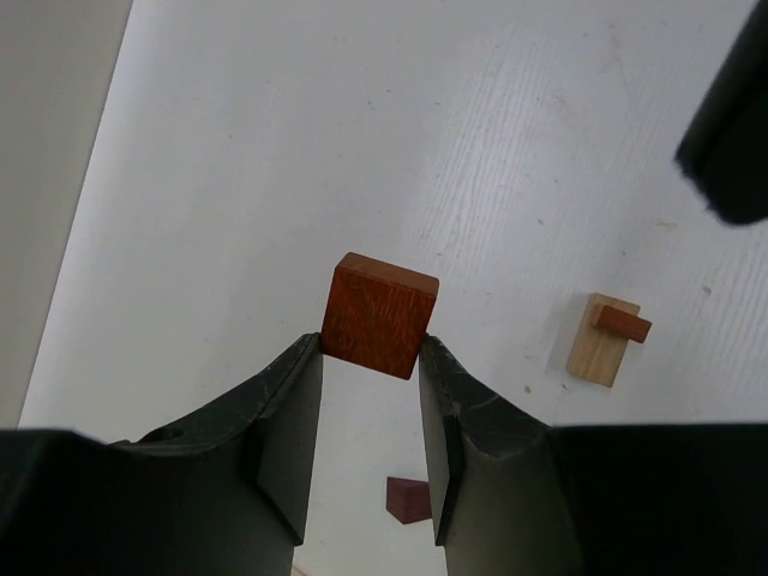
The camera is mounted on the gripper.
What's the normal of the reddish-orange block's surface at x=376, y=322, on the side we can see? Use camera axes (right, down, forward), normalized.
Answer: x=-0.18, y=0.36, z=-0.92
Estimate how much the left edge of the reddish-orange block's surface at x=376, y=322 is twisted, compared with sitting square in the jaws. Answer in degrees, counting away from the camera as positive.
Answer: 10
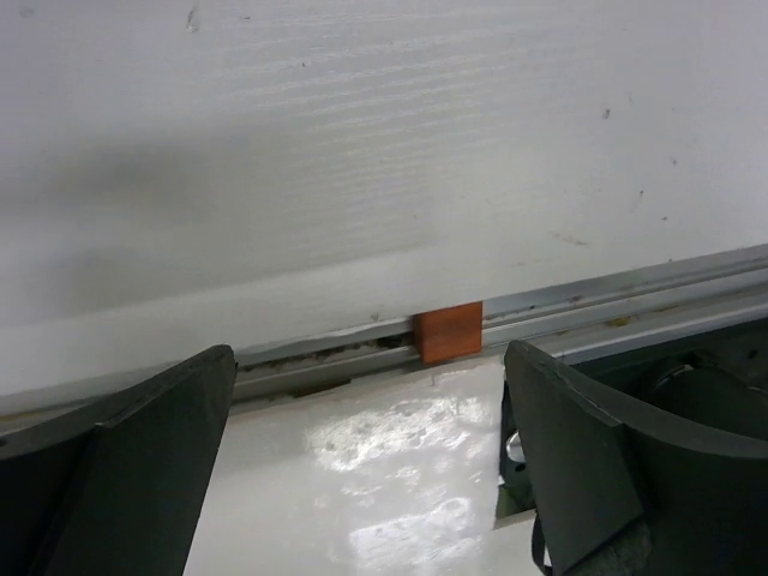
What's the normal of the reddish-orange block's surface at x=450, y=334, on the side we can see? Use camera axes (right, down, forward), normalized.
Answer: x=0.24, y=0.47, z=-0.85
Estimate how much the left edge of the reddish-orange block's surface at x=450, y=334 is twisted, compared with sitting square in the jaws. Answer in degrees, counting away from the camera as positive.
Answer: -14
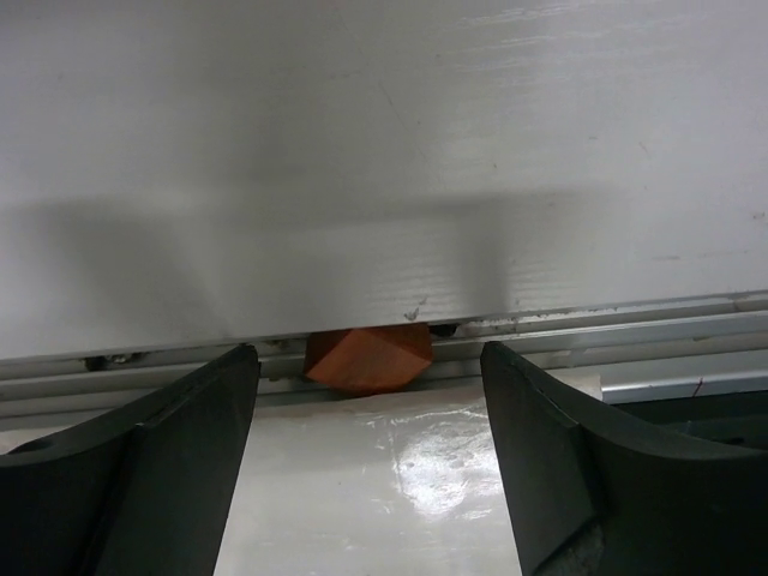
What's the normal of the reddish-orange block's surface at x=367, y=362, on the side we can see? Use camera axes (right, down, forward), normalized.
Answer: x=0.04, y=0.67, z=-0.74
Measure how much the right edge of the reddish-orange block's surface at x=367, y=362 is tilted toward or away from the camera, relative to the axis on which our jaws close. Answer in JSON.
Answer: {"direction": "away", "degrees": 2}
